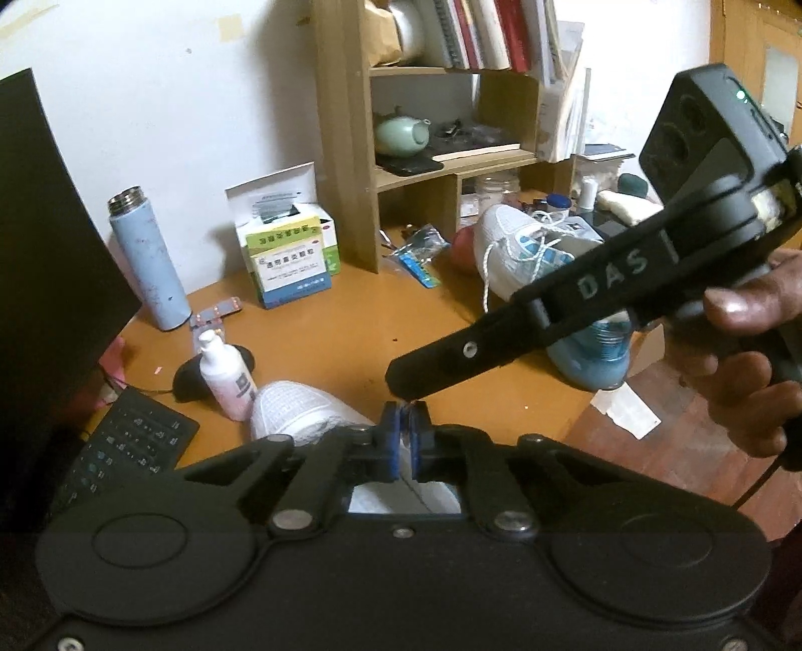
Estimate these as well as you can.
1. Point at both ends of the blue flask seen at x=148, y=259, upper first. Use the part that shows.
x=123, y=191 and x=178, y=326
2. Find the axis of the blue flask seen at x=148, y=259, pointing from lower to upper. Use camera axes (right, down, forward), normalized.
(-0.05, -0.76, -0.65)
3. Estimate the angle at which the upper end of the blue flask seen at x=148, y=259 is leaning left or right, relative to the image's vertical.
22° left
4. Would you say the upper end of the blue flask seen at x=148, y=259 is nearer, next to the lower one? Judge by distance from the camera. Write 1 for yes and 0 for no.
1
